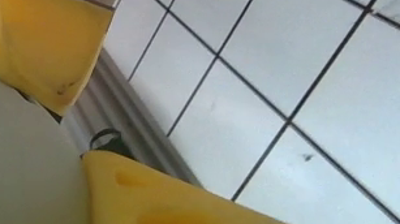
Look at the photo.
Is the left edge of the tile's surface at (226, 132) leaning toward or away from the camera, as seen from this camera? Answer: Away from the camera.
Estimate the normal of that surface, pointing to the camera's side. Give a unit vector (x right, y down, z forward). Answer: (-0.74, -0.17, -0.65)
